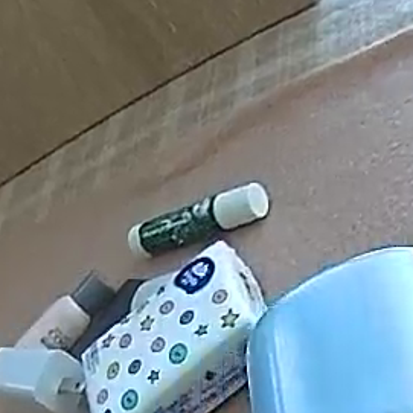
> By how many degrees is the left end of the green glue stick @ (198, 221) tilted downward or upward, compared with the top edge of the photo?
20° down
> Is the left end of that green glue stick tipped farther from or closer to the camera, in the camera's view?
farther
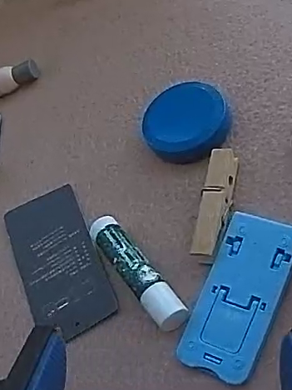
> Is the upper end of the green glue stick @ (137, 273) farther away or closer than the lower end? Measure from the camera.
farther away
